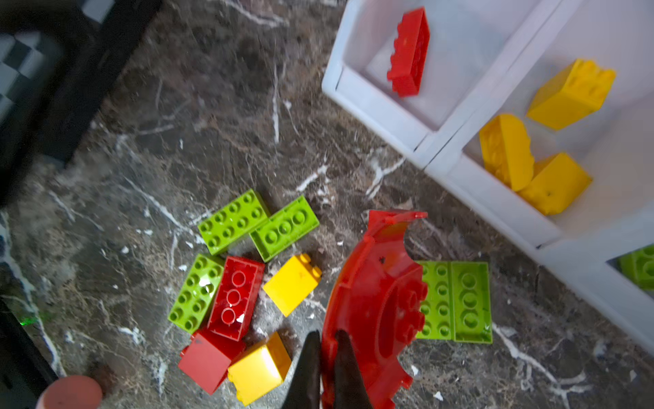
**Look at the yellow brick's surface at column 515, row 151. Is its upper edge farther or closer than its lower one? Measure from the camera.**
Farther

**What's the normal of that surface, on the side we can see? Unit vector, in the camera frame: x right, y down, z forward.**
(-0.10, -0.13, -0.99)

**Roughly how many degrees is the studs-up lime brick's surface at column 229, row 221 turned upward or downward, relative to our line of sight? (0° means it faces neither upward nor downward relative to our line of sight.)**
Up by 6 degrees

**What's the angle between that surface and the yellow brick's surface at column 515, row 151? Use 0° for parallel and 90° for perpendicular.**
2 degrees

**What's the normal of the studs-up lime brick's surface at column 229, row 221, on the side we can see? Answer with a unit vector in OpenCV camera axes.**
(-0.06, -0.15, -0.99)

